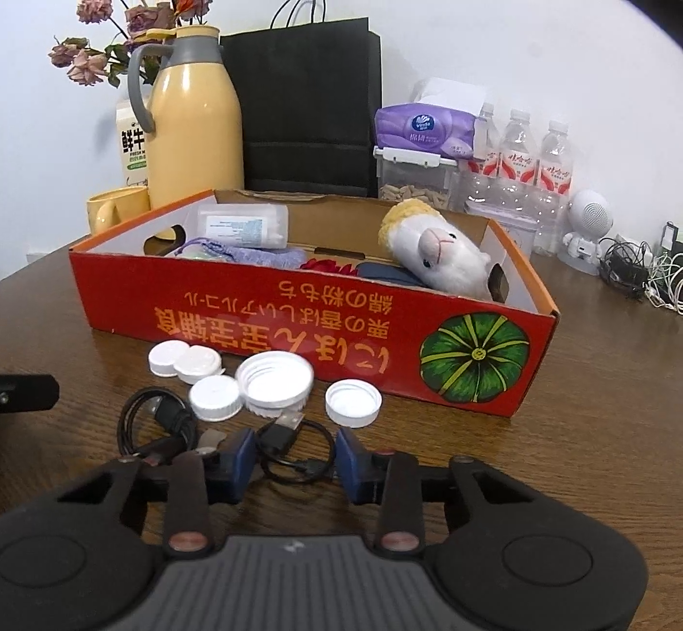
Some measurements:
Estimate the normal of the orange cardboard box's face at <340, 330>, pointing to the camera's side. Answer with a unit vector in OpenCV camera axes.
[-0.23, 0.50, -0.84]
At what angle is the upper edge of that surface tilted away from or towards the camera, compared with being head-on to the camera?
towards by 33 degrees
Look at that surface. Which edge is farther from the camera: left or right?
left
